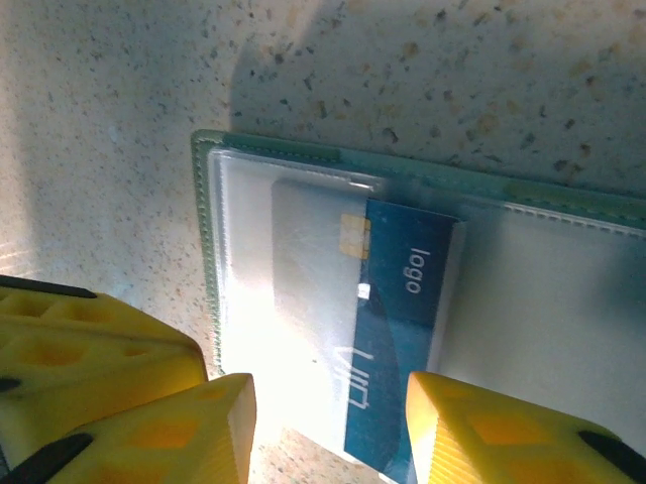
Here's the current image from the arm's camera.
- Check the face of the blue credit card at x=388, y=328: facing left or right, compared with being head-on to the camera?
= left
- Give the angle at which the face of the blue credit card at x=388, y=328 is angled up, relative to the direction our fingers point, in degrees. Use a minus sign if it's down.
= 6
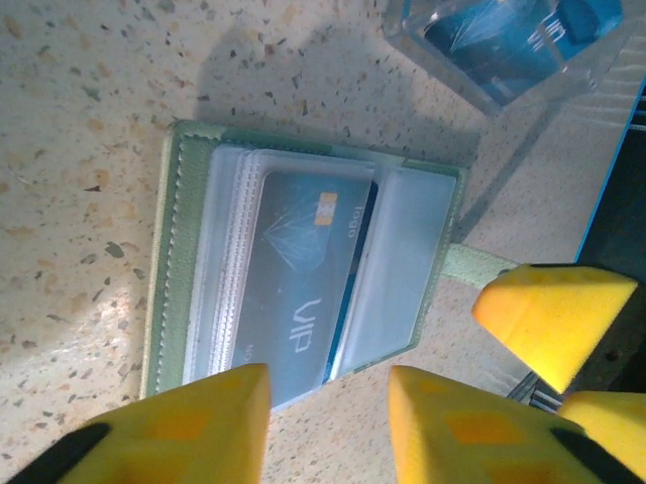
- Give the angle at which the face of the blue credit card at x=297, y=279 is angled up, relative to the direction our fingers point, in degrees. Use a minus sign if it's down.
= -2
